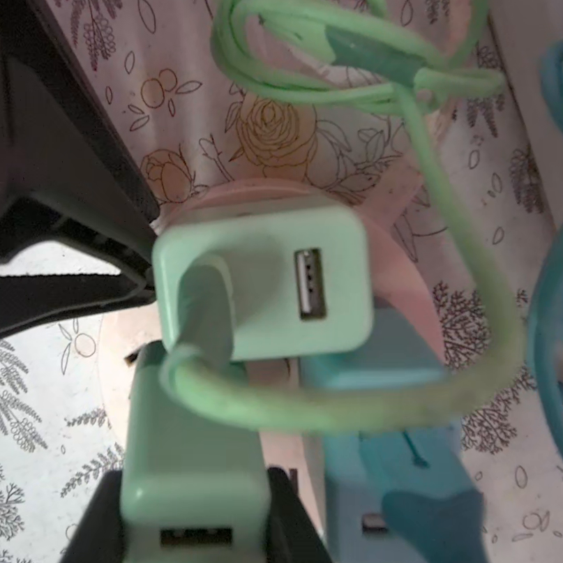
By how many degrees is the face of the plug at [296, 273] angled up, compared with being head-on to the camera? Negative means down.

-10

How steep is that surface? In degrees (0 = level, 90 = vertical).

4 degrees.

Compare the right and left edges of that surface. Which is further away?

Right.

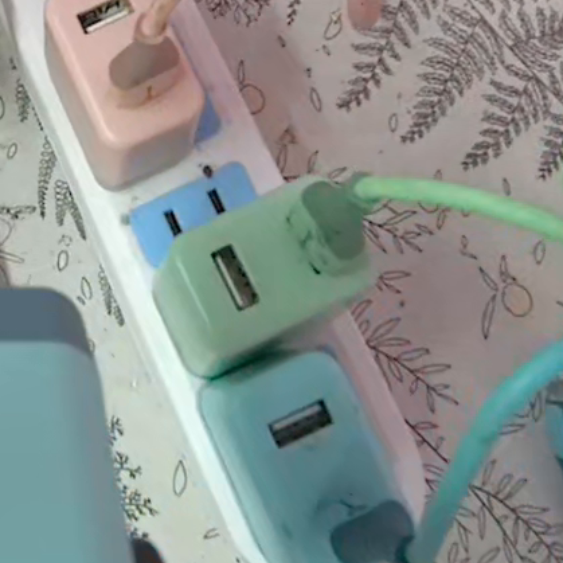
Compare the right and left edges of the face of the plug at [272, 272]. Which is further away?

Right.

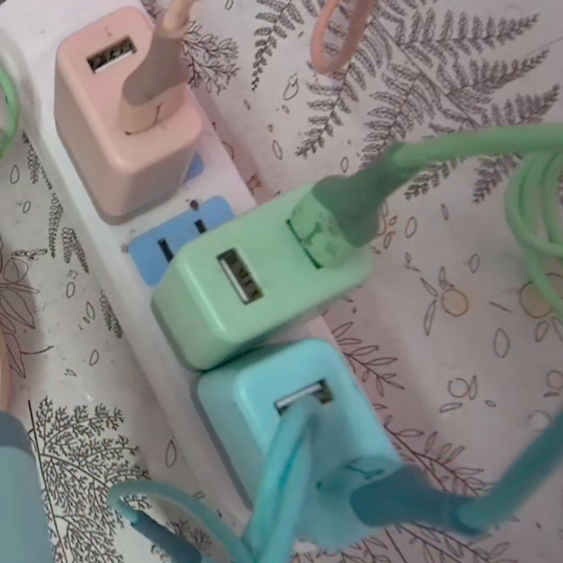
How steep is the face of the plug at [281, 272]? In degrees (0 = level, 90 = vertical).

4 degrees.

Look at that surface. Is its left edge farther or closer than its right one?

Closer.

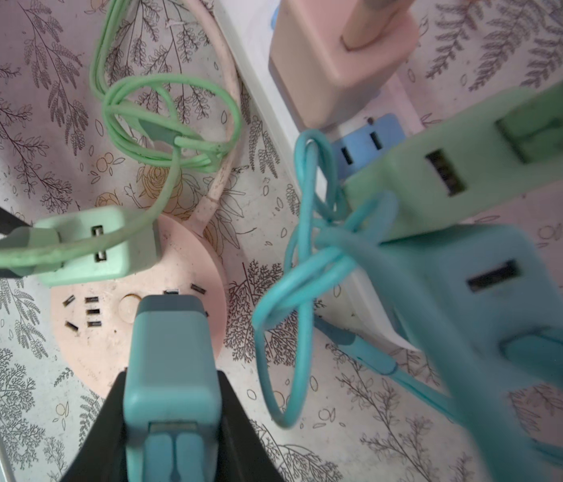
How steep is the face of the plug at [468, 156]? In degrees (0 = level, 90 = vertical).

5 degrees.

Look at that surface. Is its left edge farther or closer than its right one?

Closer.

